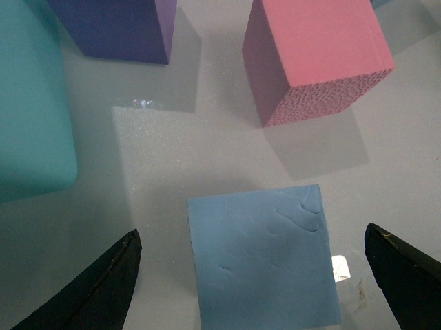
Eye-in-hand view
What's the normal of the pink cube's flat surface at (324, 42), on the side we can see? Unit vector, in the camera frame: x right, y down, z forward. (0.06, -0.19, -0.98)
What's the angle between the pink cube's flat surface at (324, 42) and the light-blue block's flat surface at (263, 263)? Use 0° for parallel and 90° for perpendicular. 2 degrees.
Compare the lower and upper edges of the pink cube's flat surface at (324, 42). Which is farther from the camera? Upper.
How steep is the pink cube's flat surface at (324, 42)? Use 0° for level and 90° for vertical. 2 degrees.
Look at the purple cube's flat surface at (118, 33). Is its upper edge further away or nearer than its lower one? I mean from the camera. Nearer.
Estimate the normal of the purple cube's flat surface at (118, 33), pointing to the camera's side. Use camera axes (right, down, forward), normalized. (-0.07, 0.98, -0.16)
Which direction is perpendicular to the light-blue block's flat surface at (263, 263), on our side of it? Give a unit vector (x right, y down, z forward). (0.05, -0.23, -0.97)
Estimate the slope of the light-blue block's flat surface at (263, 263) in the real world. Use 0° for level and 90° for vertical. 2 degrees.
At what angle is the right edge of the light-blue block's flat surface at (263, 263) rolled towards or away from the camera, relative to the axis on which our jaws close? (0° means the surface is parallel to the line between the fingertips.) 2 degrees away.
